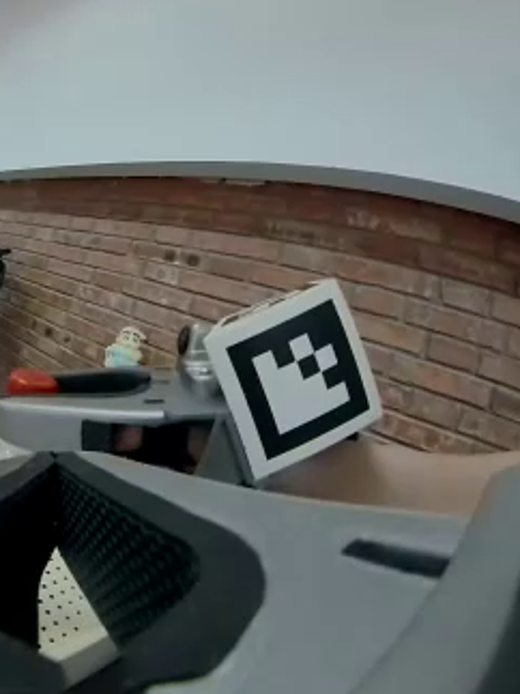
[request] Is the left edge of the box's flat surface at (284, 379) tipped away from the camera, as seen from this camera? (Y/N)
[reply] N
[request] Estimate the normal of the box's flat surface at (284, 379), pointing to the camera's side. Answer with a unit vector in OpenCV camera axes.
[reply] (0.32, 0.07, -0.94)
